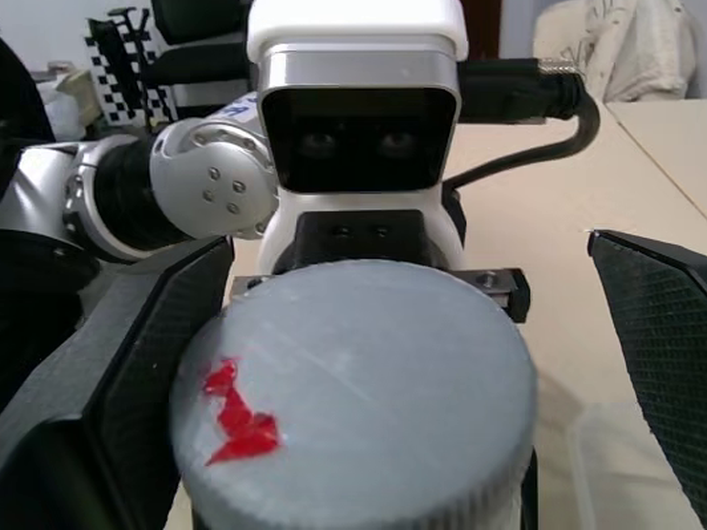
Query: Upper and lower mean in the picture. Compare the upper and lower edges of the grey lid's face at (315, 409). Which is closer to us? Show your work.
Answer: Normal (right, down, forward): x=-0.14, y=-0.68, z=-0.72
Result: Lower
